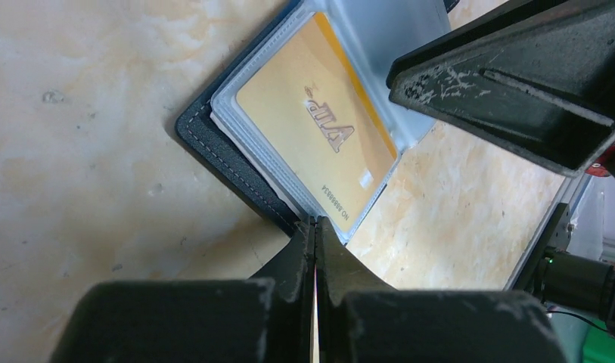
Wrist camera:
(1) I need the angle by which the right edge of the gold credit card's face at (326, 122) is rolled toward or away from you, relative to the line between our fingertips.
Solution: 39° away from me
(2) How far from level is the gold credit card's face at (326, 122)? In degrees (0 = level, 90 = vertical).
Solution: 1°
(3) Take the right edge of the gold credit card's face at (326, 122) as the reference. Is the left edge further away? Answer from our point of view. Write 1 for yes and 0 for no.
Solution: 0
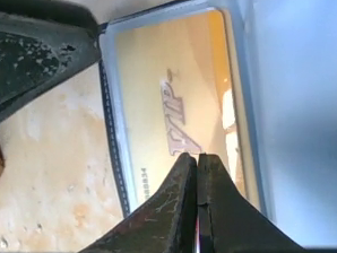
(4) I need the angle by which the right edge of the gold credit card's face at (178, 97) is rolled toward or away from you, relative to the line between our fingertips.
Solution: 38° toward me
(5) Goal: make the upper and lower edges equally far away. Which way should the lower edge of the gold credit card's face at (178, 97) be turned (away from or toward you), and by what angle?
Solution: Turn it 9° toward me
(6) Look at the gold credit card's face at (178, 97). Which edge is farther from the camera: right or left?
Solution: The left edge
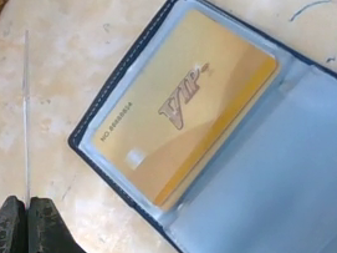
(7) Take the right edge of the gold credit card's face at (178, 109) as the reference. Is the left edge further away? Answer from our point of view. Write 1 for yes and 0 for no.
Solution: 1
